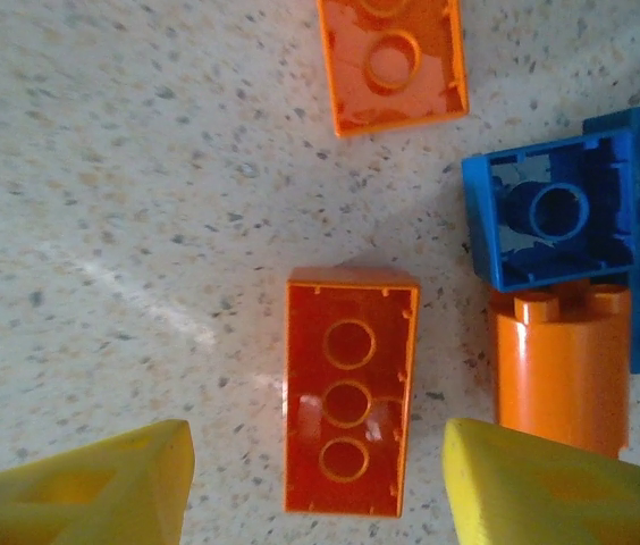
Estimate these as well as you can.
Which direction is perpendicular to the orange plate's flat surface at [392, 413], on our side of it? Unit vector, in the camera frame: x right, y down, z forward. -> [-0.09, 0.21, -0.97]
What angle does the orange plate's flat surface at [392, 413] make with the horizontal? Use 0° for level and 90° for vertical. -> 4 deg
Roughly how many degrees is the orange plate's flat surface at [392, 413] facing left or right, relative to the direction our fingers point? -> left by 6 deg
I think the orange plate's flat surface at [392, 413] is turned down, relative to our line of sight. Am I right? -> yep
